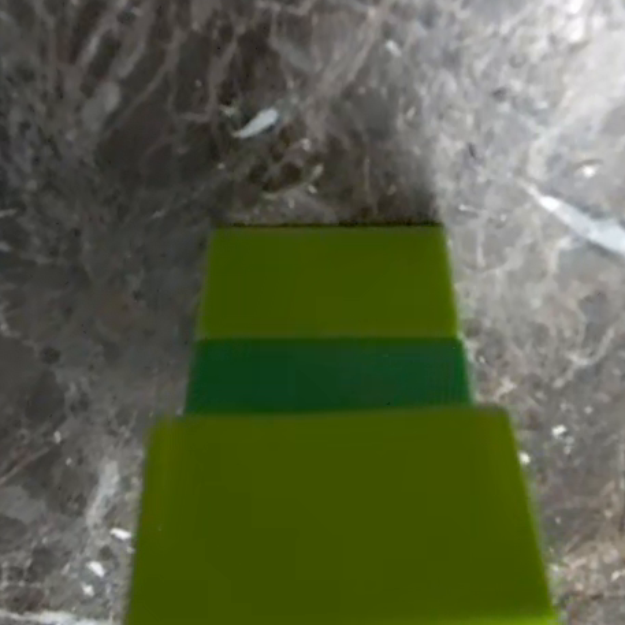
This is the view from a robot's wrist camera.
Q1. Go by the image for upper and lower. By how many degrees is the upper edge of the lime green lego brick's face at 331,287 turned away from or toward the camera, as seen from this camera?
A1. Away from the camera by 48 degrees

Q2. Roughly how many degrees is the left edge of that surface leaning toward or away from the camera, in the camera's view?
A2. Away from the camera by 1 degree

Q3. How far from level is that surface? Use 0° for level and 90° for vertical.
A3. 89 degrees

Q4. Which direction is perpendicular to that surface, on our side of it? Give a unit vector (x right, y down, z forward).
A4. [-0.02, -0.73, -0.69]

